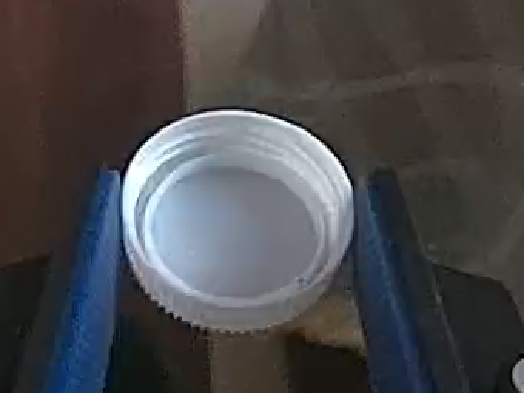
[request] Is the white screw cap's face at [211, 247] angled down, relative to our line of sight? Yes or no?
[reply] No
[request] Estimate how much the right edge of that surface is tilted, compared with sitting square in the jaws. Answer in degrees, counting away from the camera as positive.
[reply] 3
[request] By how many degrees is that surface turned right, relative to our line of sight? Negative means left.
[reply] 3
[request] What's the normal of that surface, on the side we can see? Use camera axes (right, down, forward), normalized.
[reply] x=0.09, y=-0.54, z=-0.84
